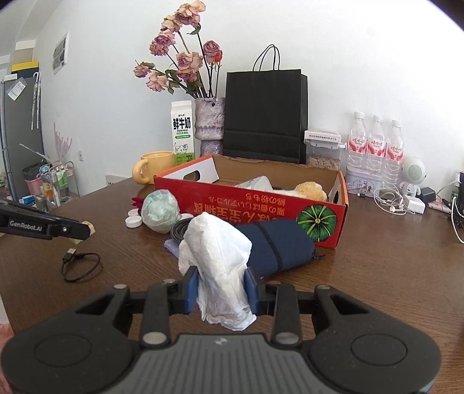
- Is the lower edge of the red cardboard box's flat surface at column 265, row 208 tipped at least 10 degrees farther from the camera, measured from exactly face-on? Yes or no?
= Yes.
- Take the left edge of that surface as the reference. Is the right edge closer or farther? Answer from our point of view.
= Closer.
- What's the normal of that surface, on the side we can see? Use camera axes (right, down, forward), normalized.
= (-0.39, 0.36, -0.85)
